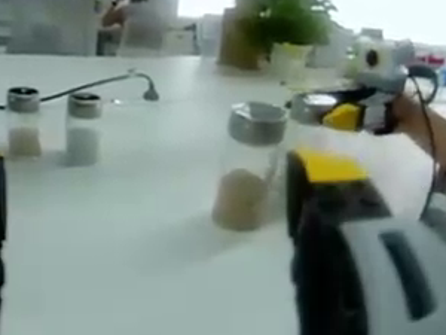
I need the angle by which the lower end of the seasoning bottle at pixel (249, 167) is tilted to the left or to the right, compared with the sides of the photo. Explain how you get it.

Ends: lower (233, 229); upper (261, 102)
Result: left by 12°

